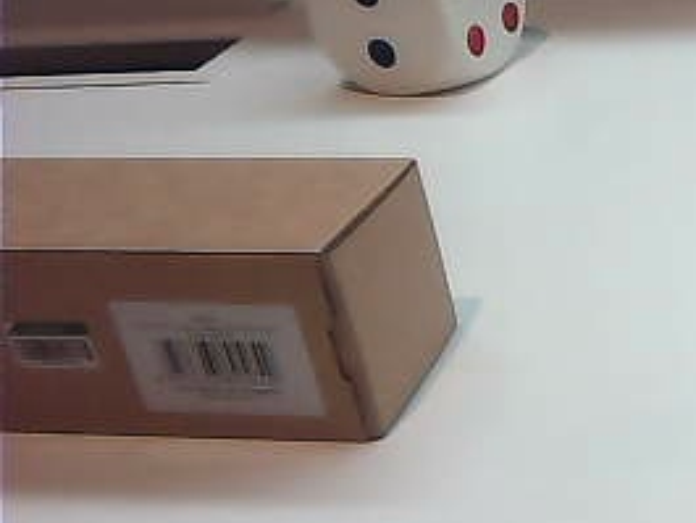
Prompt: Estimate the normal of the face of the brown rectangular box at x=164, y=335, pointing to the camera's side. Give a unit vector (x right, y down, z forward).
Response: (-0.46, 0.46, -0.76)

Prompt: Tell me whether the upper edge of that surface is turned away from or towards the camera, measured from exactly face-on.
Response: Towards the camera

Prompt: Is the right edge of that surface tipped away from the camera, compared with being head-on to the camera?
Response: No

